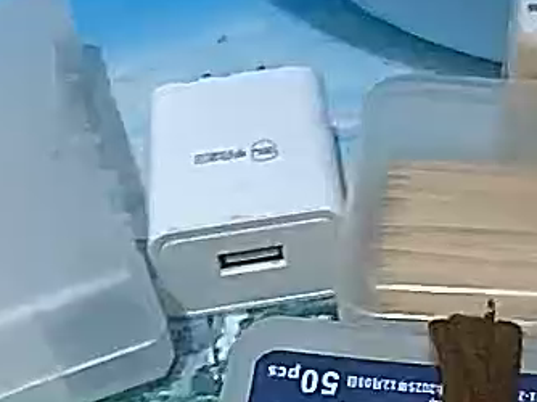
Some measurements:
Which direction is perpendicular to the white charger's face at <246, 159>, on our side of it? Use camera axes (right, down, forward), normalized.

(-0.12, -0.69, -0.71)

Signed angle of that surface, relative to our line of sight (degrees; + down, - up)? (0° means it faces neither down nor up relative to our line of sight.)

-46

